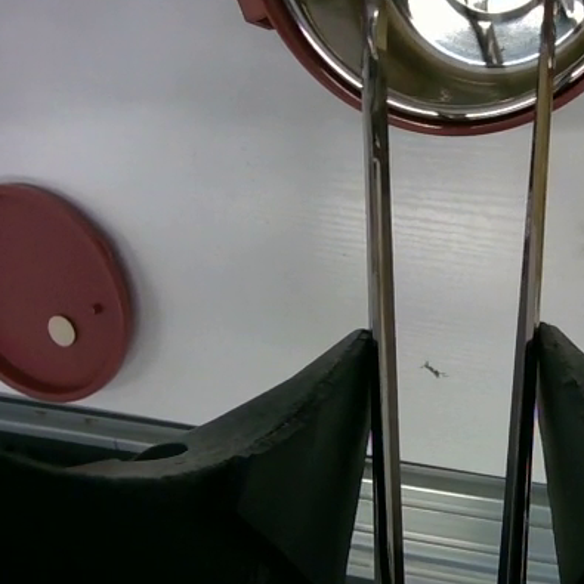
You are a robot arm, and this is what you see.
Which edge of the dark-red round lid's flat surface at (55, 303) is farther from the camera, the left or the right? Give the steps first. Normal (right, down, forward): [-0.50, 0.33, -0.80]
Result: left
